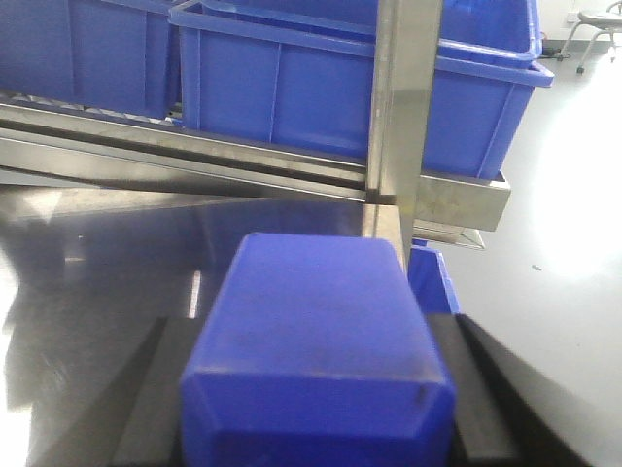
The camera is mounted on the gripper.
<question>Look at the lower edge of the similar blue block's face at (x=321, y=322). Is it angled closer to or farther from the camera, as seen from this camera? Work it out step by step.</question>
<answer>Normal (right, down, forward): [-0.02, -0.93, -0.37]
Result: Closer.</answer>
